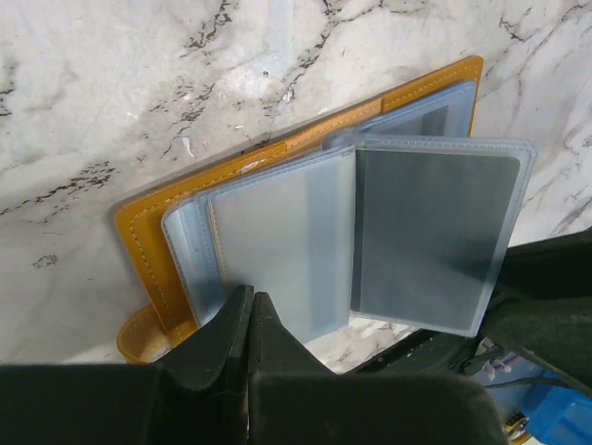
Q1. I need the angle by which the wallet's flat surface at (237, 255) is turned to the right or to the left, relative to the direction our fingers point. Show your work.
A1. Normal (right, down, forward): (0.47, 0.50, -0.73)
Fingers: (-0.05, -0.72, 0.69)
Result: 25° right

